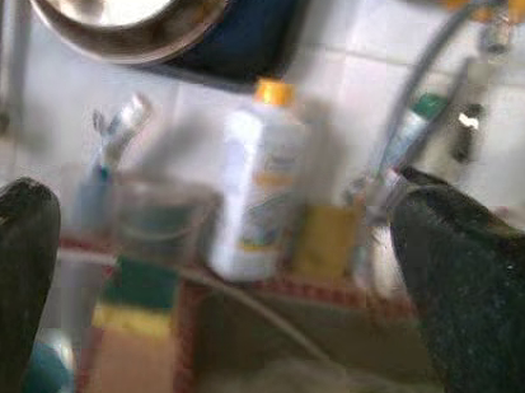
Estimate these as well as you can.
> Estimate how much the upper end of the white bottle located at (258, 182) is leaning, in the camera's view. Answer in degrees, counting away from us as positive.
-12
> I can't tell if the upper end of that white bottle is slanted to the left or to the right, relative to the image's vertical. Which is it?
right
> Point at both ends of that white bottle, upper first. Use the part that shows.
(275, 80) and (242, 283)
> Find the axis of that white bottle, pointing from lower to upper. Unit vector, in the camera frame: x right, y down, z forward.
[0.16, -0.96, -0.23]
